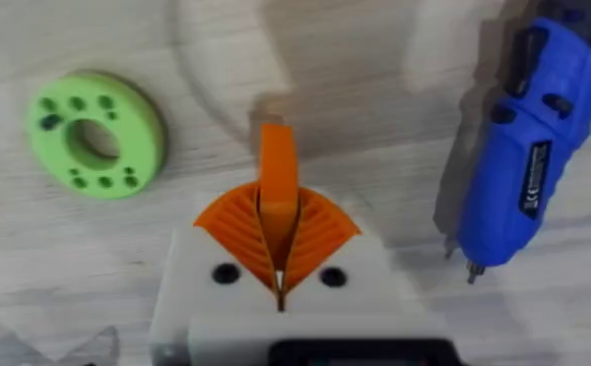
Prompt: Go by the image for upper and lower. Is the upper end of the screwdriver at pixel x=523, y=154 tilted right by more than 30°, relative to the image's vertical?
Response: No

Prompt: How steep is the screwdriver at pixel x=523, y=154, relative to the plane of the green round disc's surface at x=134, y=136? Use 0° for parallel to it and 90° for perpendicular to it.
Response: 4°

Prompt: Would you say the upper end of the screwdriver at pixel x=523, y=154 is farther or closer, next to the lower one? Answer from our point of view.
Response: Closer

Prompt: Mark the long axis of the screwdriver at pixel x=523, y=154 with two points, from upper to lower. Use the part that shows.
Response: x=574, y=0 and x=479, y=286

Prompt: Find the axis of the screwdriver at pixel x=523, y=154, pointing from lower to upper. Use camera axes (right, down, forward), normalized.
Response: (0.04, -0.89, -0.45)

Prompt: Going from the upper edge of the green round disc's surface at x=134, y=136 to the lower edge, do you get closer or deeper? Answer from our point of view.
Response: Deeper

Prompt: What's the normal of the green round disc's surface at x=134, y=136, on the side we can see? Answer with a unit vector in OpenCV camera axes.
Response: (-0.01, 0.52, -0.86)

